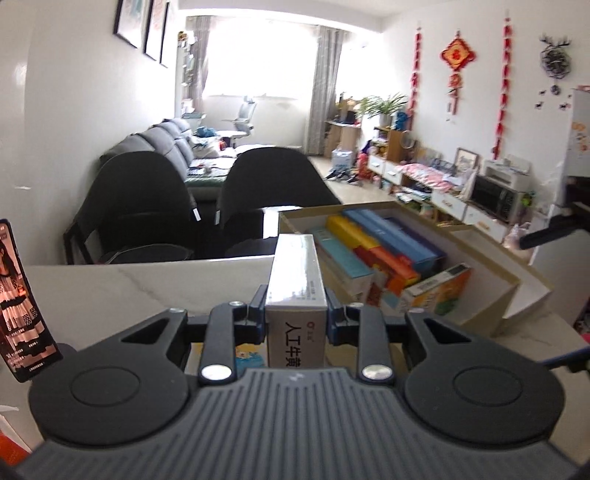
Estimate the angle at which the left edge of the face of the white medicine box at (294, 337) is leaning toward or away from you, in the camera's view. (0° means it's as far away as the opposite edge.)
4 degrees away.
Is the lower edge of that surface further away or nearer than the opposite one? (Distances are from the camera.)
Further away.
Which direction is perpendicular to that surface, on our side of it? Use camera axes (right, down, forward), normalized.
(-0.05, 0.18, -0.98)
